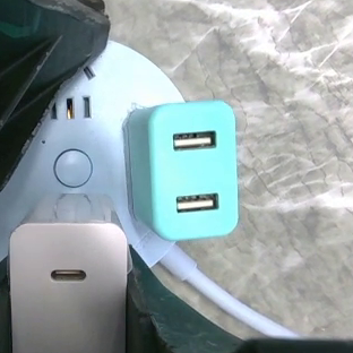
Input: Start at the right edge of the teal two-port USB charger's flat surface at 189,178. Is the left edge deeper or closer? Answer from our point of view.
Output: closer
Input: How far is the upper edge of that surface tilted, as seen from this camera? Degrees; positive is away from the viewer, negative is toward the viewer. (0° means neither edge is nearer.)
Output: -11
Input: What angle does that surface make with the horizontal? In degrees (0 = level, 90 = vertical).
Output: 9°
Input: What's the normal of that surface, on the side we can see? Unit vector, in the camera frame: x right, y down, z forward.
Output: [0.12, 0.19, -0.97]
